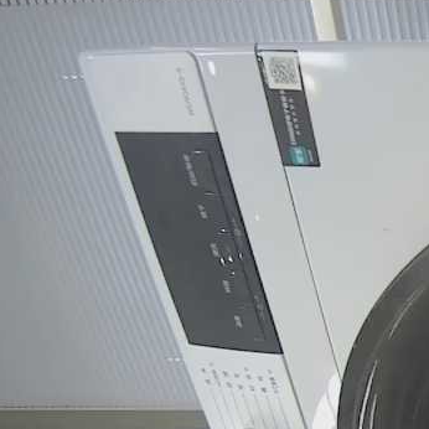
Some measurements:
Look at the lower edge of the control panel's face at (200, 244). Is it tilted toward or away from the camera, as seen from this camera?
Away
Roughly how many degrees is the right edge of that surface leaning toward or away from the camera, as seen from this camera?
Toward by 41°
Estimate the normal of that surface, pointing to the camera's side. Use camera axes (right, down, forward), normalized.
(-0.62, 0.27, -0.74)
